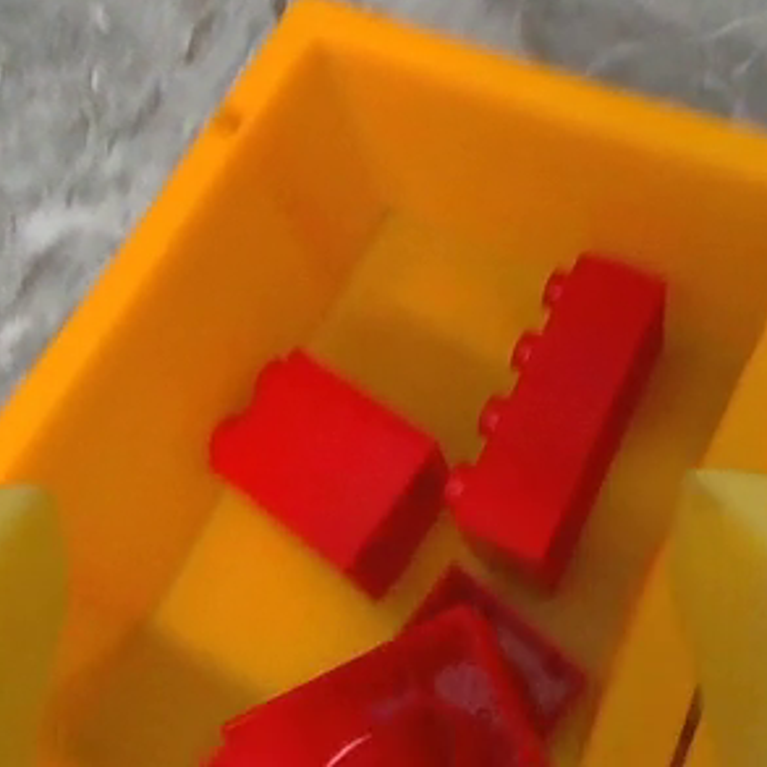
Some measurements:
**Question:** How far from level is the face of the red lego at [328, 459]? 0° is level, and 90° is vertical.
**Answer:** 2 degrees

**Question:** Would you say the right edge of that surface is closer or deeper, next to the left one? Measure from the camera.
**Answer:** Closer

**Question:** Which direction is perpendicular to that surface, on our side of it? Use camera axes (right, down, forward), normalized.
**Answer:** [-0.21, -0.34, -0.92]

